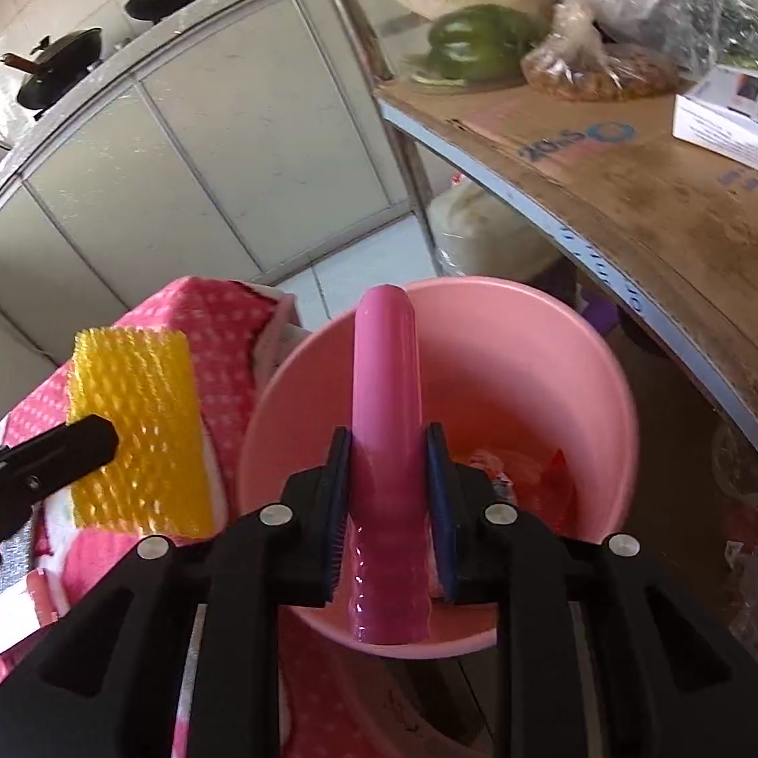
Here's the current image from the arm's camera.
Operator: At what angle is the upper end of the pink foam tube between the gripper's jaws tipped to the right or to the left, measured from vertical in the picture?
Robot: Right by 1 degree.
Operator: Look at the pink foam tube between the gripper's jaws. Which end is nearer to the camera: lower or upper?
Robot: Lower.
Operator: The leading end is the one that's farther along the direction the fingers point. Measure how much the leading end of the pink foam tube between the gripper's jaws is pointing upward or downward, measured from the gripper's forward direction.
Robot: Up by 45 degrees.
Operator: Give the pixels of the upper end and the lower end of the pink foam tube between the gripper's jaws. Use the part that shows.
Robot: (x=390, y=285) and (x=386, y=644)
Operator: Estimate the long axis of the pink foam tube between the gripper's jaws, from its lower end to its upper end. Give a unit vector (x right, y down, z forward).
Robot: [0.02, -0.92, 0.39]
